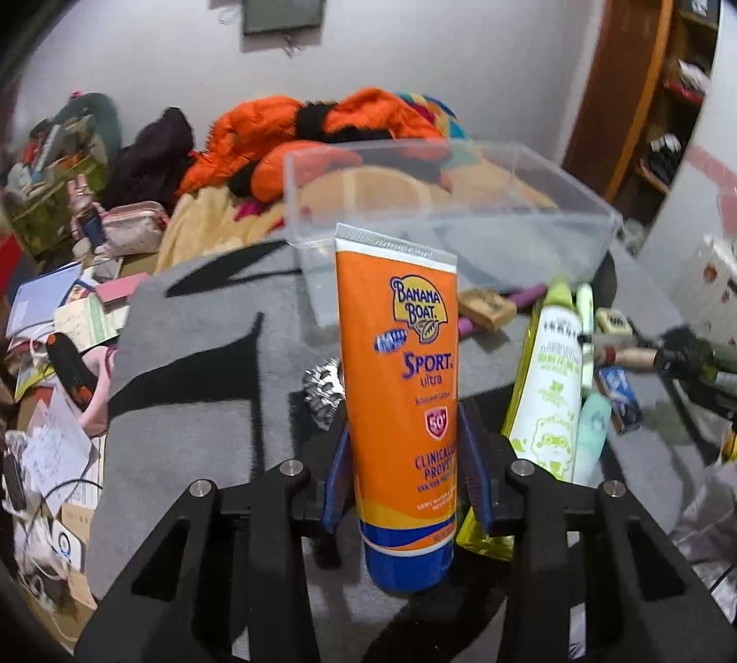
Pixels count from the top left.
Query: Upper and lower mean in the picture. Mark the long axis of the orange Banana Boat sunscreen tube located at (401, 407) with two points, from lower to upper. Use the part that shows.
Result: (409, 591) and (396, 220)
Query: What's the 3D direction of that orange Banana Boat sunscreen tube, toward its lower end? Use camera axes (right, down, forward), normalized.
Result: [0.03, 1.00, 0.02]
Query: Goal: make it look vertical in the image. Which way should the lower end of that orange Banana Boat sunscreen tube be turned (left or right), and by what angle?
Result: Turn it left by 2°.
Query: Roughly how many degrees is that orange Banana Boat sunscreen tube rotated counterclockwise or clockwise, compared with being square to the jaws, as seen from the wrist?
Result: Counterclockwise by 2°.
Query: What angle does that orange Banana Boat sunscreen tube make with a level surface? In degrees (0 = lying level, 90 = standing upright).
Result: 41°.
